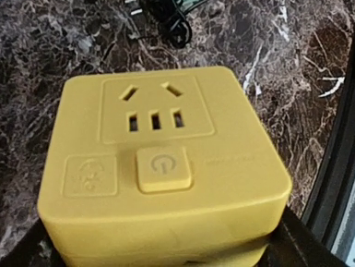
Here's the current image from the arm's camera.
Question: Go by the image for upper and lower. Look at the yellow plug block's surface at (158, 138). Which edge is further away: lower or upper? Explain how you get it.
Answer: Normal (right, down, forward): [0.00, -0.72, -0.69]
Result: the upper edge

